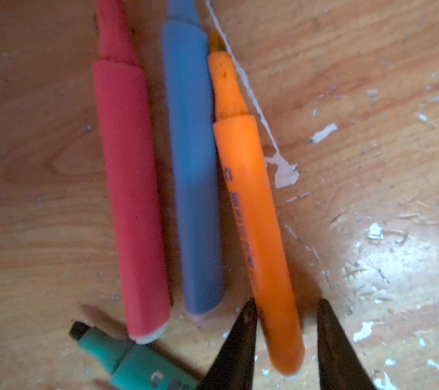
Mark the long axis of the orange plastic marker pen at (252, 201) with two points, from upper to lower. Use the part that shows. (213, 33) and (292, 374)
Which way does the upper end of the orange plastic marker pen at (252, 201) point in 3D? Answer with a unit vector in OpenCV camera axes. x=-0.25, y=-0.96, z=-0.08
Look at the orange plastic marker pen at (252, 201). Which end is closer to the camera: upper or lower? Upper.
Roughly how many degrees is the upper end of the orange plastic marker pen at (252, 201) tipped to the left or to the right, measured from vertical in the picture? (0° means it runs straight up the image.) 13° left.
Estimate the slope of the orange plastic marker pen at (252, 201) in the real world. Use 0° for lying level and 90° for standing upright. 4°.
